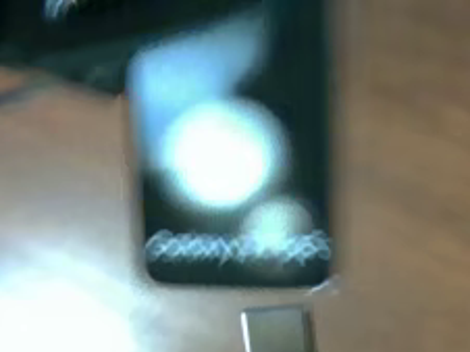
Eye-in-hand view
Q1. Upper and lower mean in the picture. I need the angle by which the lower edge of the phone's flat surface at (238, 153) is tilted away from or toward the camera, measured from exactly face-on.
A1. 6° toward

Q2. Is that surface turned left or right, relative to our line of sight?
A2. Left

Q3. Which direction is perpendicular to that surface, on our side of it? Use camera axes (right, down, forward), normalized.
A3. [-0.34, -0.06, -0.94]

